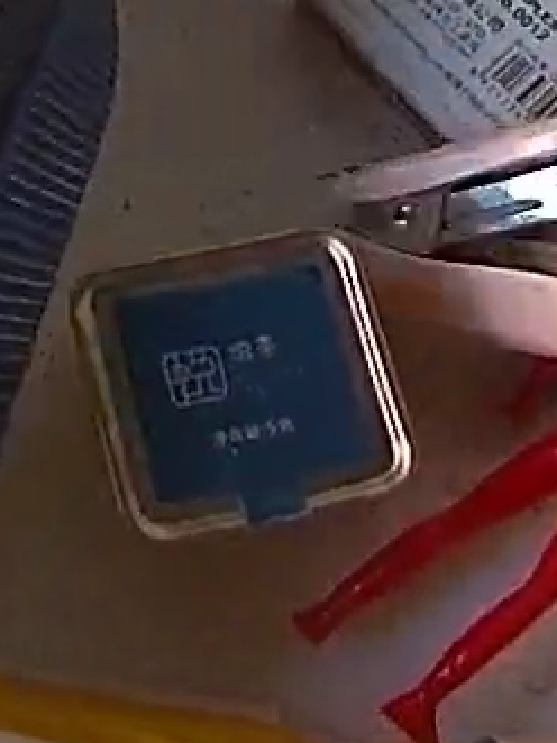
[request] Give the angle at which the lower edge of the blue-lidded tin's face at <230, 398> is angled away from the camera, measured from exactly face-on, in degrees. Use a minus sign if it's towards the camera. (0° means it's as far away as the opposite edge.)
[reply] -5
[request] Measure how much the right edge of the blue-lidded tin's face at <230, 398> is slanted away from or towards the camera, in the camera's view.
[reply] 0 degrees
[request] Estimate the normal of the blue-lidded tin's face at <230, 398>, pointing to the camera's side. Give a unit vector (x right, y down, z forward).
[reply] x=0.02, y=-0.10, z=-0.99
